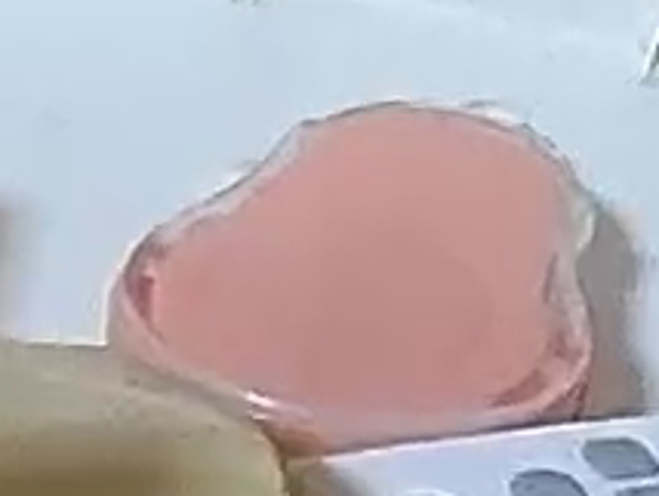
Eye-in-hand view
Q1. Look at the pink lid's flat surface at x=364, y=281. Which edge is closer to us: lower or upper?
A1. the lower edge

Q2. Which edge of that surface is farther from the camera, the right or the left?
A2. the right edge

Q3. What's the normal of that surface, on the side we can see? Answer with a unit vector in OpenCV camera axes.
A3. [0.09, -0.82, -0.56]

